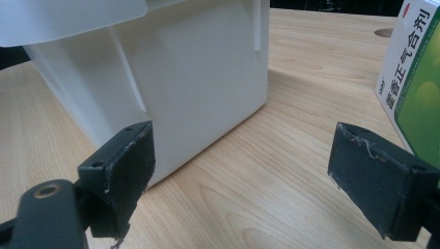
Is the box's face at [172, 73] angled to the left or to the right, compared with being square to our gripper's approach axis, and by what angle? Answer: Right by 44 deg
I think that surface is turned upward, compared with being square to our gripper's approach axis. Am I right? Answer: No
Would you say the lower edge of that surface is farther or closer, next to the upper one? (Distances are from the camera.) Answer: Farther
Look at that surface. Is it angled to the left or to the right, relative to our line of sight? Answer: Right
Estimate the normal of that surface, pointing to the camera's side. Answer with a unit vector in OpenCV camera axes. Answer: (0.69, 0.40, -0.61)
